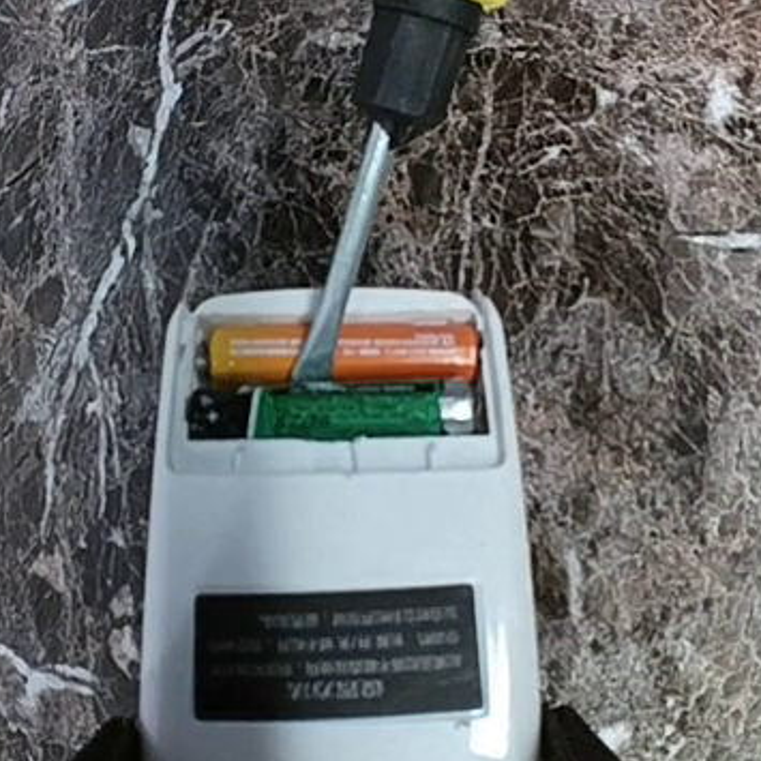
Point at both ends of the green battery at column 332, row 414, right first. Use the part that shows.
column 474, row 411 and column 189, row 416
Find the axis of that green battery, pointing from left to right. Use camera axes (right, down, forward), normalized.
[1.00, -0.02, 0.05]
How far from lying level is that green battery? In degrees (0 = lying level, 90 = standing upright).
18 deg.
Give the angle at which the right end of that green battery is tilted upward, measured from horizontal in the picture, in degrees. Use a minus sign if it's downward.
1
